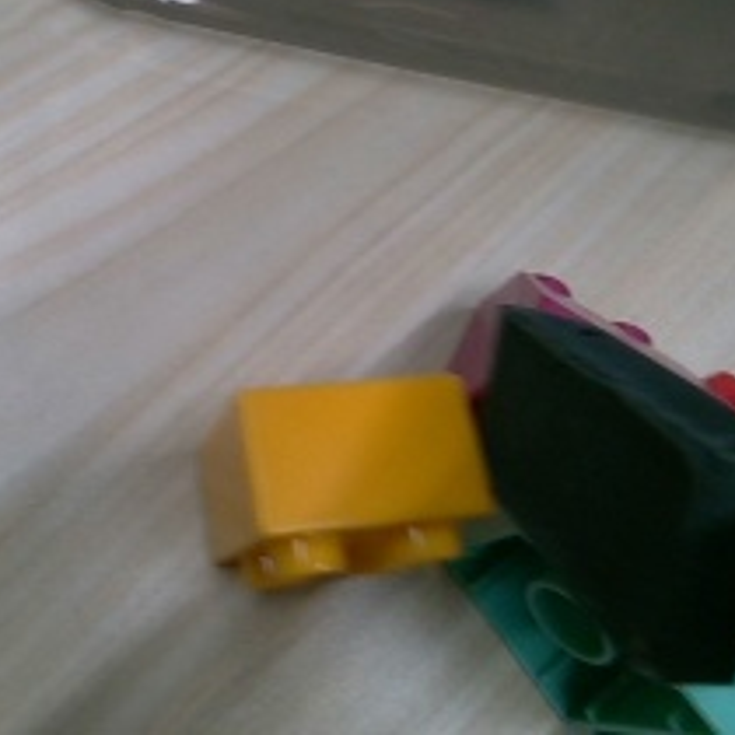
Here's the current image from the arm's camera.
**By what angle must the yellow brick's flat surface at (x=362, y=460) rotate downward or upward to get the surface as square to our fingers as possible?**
turn it 40° downward

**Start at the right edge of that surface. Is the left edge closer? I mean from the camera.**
yep

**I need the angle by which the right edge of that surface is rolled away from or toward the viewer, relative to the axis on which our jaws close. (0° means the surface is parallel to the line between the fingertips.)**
8° away from the viewer

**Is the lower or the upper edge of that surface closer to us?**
the lower edge

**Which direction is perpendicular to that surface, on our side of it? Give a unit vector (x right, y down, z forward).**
(0.38, -0.32, -0.87)

